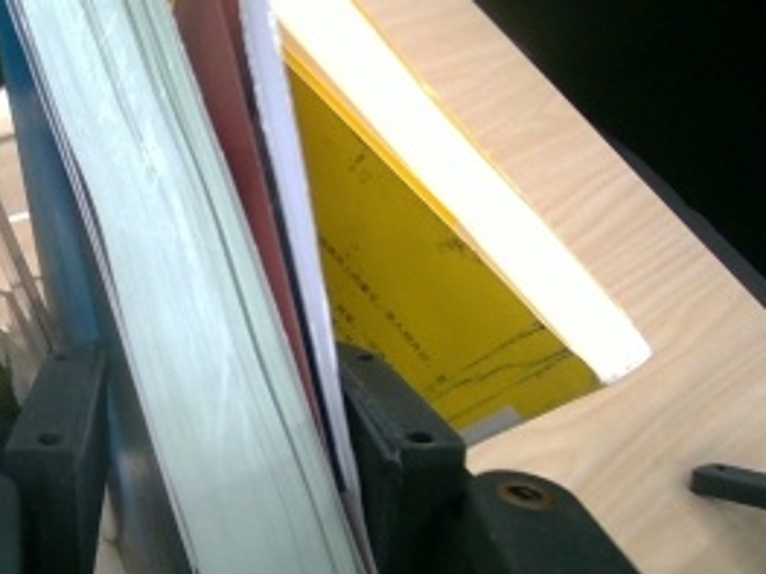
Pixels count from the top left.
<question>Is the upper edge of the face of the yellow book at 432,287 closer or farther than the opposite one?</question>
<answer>Closer</answer>
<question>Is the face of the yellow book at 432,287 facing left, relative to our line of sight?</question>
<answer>Yes</answer>
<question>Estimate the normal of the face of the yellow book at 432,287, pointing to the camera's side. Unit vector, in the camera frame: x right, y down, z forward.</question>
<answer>x=-0.58, y=0.42, z=-0.70</answer>
